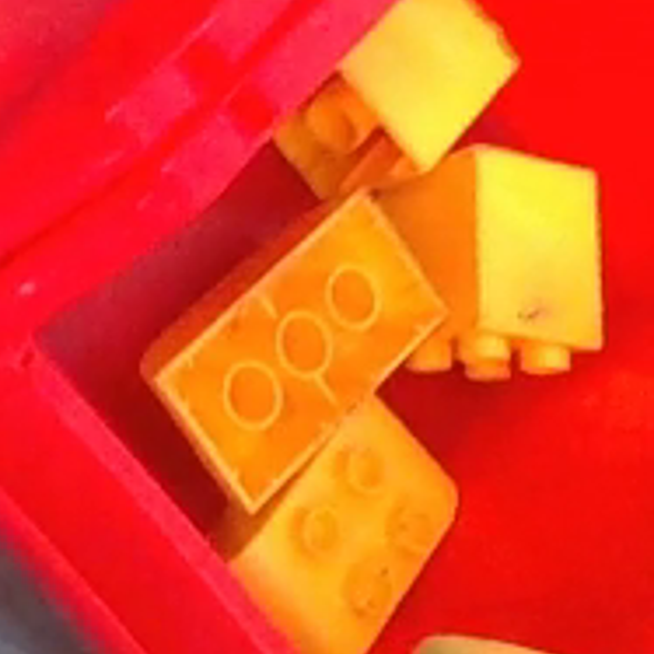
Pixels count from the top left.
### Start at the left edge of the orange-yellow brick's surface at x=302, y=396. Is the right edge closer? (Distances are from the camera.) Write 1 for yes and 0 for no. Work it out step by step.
Normal (right, down, forward): [0.59, -0.11, -0.80]
Result: 0

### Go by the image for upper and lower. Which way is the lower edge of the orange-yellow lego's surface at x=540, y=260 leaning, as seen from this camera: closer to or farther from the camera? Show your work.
Normal (right, down, forward): [0.60, -0.12, -0.79]
Result: closer

